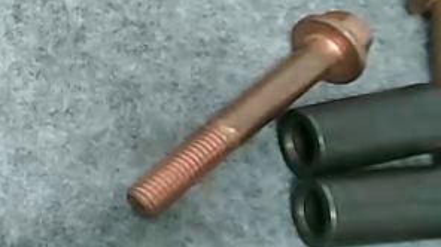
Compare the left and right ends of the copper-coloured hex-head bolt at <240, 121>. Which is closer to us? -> The left end.
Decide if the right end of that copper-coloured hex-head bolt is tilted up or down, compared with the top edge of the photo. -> Up.
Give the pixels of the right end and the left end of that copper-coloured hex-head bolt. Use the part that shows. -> <362, 21> and <133, 207>
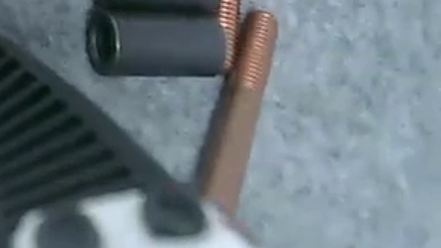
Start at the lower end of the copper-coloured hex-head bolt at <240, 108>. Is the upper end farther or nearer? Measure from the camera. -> Farther.
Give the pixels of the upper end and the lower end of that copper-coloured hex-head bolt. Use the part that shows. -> <268, 13> and <211, 207>
